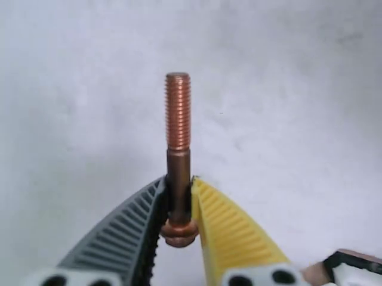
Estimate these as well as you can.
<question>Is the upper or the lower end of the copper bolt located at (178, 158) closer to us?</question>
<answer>The upper end</answer>
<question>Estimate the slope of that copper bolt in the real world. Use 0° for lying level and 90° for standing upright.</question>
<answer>6°</answer>
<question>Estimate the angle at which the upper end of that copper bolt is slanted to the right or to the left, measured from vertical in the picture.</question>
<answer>To the left by 1°</answer>
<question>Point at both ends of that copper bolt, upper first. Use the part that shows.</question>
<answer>(176, 72) and (180, 247)</answer>
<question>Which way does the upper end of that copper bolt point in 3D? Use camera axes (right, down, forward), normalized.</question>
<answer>[0.00, -0.93, -0.37]</answer>
